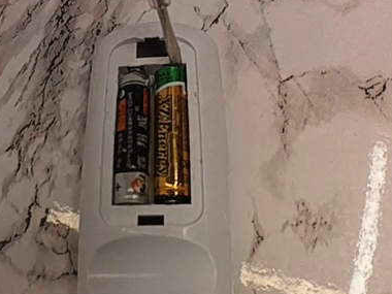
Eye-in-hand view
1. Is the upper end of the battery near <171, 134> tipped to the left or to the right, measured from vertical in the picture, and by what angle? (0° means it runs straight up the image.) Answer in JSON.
{"direction": "none", "degrees": 0}
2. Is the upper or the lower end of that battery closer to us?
Lower.
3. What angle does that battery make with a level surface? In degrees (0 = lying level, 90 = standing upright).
1 deg.
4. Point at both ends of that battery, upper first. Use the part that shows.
<170, 66> and <171, 203>
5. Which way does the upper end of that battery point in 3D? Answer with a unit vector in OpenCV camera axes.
x=-0.03, y=-0.92, z=0.38
